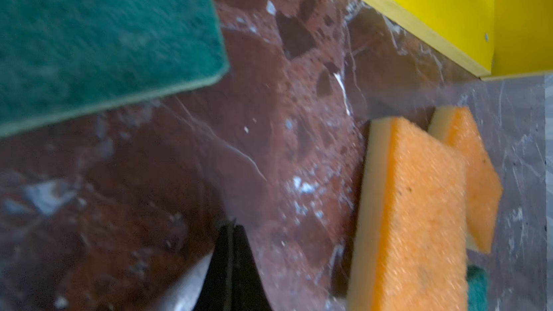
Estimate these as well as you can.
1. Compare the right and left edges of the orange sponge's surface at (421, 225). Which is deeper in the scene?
The right edge
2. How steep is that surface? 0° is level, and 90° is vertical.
11°
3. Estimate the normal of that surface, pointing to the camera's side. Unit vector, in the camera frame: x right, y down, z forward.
(0.52, -0.03, -0.85)
